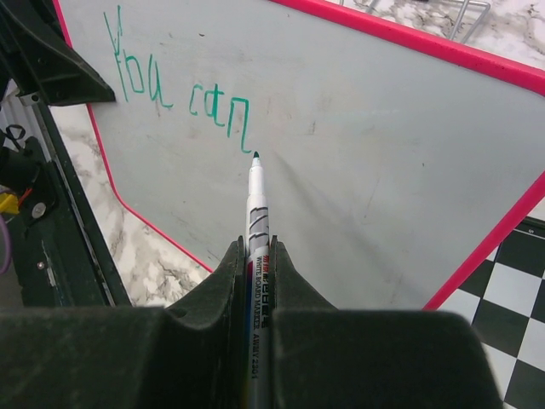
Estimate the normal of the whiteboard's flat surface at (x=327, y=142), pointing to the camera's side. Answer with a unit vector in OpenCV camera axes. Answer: x=-0.58, y=0.51, z=-0.64
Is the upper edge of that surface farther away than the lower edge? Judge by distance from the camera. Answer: No.
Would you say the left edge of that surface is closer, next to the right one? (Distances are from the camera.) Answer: No.
